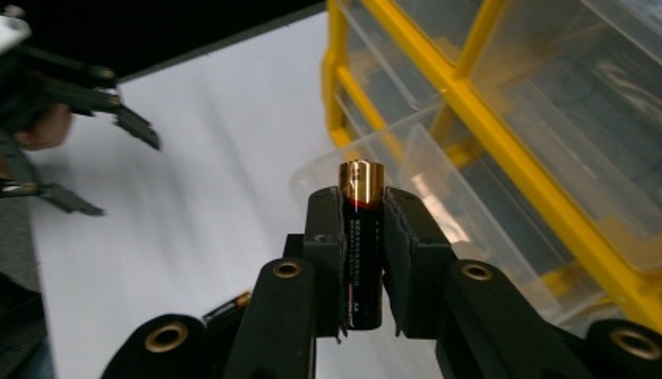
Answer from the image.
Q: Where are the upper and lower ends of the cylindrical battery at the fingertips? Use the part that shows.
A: column 362, row 160 and column 363, row 329
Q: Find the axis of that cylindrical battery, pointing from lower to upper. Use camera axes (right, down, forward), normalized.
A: [0.01, -0.98, 0.18]
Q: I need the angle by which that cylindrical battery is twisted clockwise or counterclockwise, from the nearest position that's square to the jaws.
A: 0 degrees
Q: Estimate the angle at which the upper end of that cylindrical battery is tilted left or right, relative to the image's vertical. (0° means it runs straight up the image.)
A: left by 1 degree
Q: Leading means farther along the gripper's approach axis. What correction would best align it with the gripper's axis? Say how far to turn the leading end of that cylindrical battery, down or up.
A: turn it down by 62 degrees
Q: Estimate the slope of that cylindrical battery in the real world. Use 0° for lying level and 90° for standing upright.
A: 15 degrees
